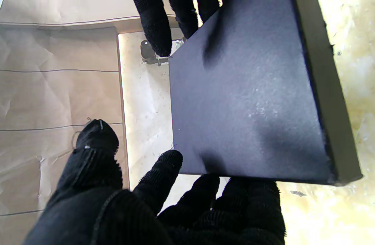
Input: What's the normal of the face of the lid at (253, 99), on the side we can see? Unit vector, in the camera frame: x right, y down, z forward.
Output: (-0.79, 0.02, -0.61)
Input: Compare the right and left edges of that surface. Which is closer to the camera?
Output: right
